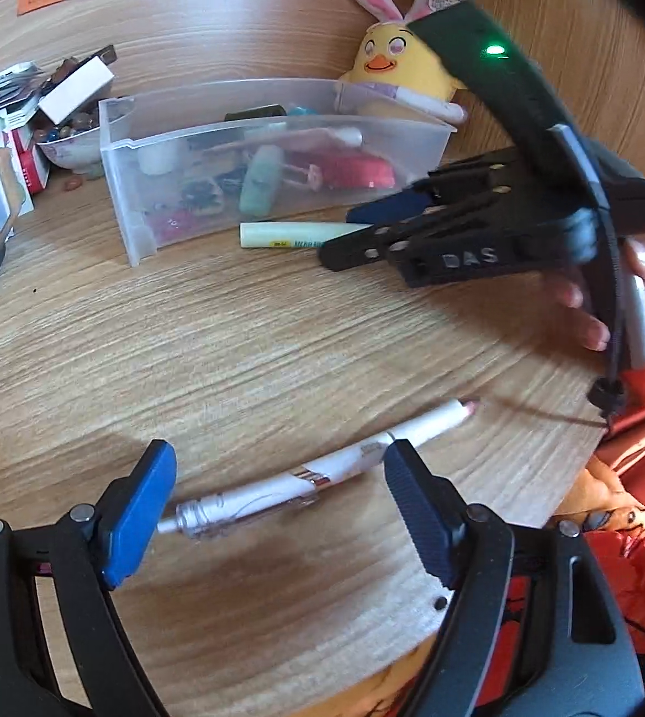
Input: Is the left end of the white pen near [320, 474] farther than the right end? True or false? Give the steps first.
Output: Ends: left [157, 529]; right [475, 398]
Axis, right to left (right, down, forward): (-0.88, 0.28, -0.38)
Result: false
